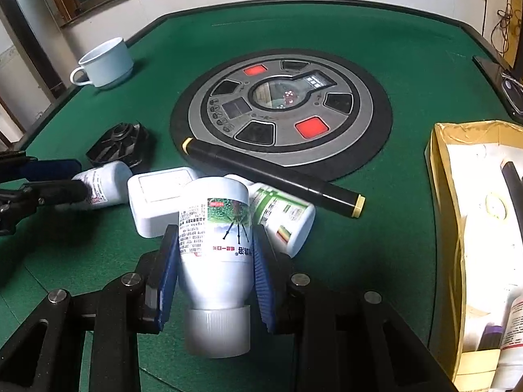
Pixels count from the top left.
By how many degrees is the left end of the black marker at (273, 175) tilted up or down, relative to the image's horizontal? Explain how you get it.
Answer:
Ends: left (182, 143); right (362, 208)
Result: 20° up
